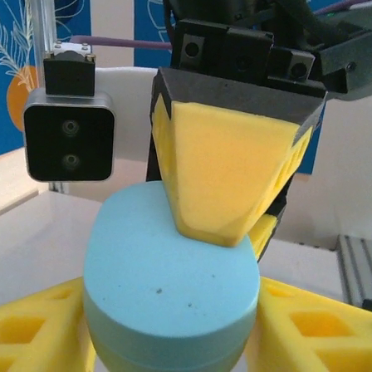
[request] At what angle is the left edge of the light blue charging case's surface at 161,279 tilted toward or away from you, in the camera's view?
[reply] 3 deg toward.
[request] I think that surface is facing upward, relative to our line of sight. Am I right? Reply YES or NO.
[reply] YES
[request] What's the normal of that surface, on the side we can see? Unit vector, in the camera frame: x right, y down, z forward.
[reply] x=0.10, y=-0.74, z=-0.66
